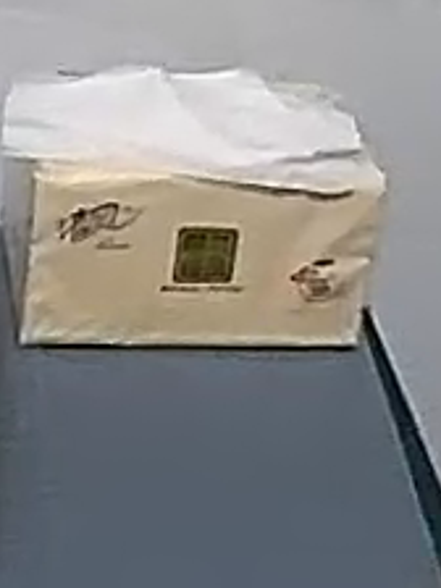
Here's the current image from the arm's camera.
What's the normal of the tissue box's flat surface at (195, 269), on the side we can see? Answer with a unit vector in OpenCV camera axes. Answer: [0.18, 0.54, -0.82]
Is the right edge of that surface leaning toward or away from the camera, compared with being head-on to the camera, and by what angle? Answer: 12 deg away from the camera
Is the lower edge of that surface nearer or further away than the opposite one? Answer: further away
